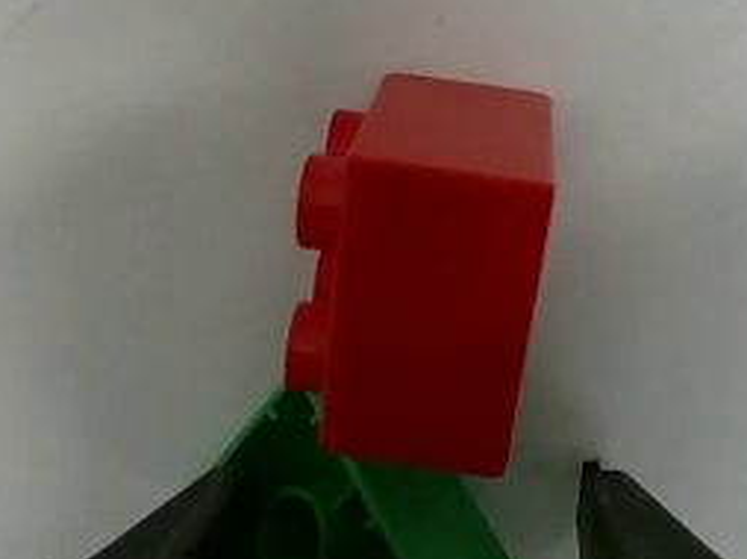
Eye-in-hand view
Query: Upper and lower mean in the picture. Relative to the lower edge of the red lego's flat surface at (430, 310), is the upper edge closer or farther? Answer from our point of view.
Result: closer
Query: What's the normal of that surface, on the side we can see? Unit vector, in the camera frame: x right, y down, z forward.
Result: (-0.13, 0.38, -0.92)
